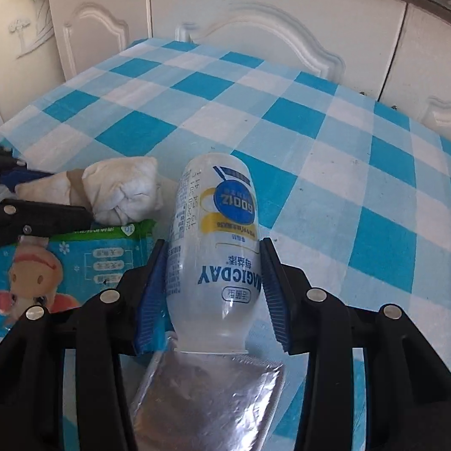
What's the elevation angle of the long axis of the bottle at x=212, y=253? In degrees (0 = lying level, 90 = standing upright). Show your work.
Ends: upper x=217, y=153; lower x=207, y=353
Axis, lower to upper (right, down, forward): (0.02, -0.90, 0.43)
Up: (0.07, -0.54, -0.84)
Result: 7 deg.
